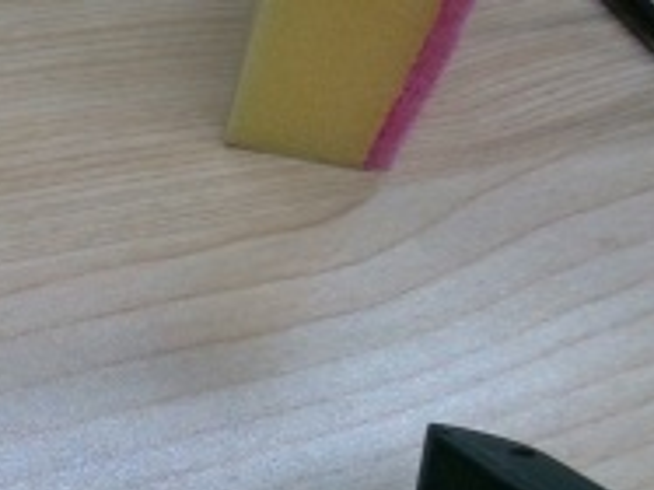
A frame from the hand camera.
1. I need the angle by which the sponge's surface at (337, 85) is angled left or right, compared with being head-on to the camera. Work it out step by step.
Normal (right, down, forward): [-0.03, 0.71, -0.70]
Result: 1° left
